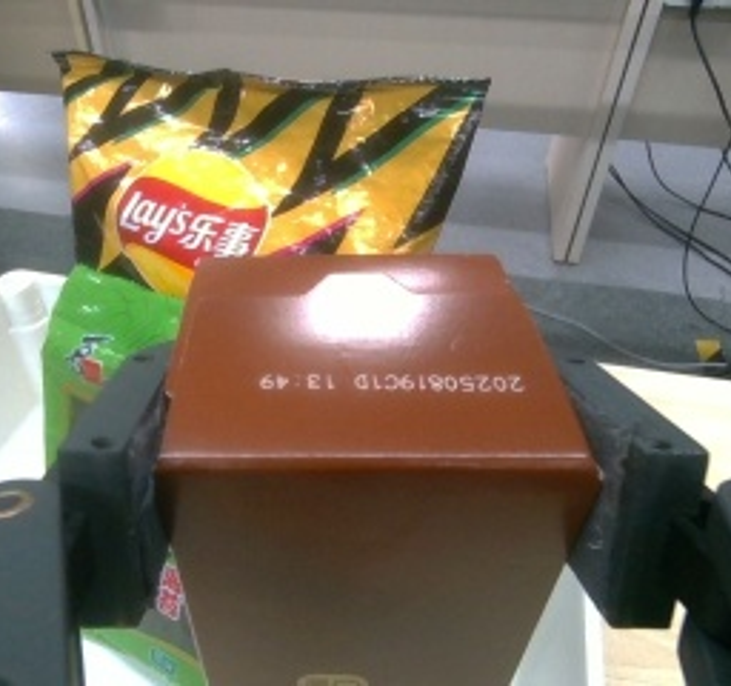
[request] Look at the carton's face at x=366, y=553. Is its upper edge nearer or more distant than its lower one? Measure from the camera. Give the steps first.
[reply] Normal (right, down, forward): [0.08, 0.59, -0.81]
Result: nearer
